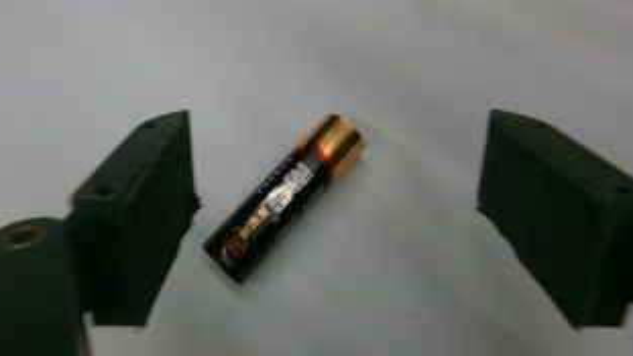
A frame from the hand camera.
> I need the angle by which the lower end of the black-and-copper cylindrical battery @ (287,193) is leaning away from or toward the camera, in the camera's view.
9 degrees toward the camera
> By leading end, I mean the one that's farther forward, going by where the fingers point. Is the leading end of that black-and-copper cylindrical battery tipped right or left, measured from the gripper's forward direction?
right
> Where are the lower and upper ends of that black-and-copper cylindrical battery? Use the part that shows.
(219,265) and (351,125)
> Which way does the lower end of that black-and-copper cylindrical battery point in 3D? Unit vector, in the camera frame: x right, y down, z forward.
(-0.67, 0.71, -0.22)
